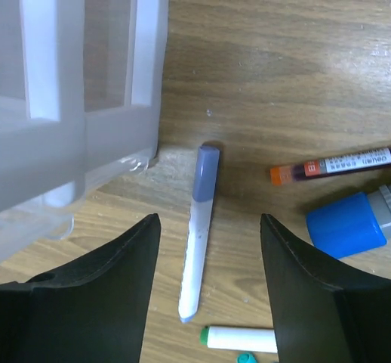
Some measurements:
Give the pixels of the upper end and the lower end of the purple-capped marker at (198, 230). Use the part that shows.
(209, 145) and (187, 322)
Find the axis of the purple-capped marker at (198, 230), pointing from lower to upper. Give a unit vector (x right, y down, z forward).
[0.11, -0.93, -0.35]
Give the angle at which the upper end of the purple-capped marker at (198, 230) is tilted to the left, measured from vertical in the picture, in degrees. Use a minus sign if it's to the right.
-7
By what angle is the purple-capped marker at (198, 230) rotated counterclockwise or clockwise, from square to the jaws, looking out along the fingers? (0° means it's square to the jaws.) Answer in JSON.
{"direction": "CW", "degrees": 10}
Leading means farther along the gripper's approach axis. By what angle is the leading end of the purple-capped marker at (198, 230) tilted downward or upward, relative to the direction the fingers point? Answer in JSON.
{"direction": "up", "degrees": 61}
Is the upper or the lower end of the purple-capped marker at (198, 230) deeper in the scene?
The lower end
